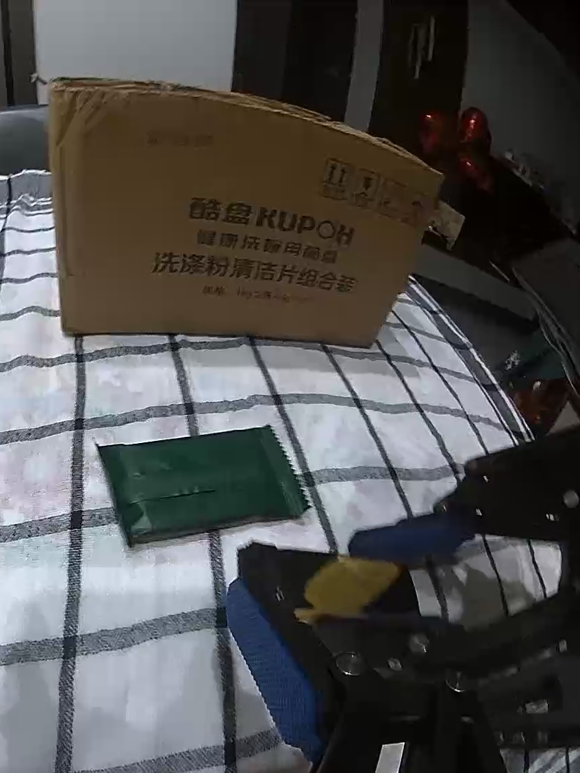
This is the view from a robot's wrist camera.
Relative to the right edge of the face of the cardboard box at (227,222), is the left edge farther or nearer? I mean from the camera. nearer
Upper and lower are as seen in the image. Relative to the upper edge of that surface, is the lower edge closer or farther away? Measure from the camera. farther away
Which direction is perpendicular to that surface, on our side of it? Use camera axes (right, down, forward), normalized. x=0.33, y=0.72, z=-0.61
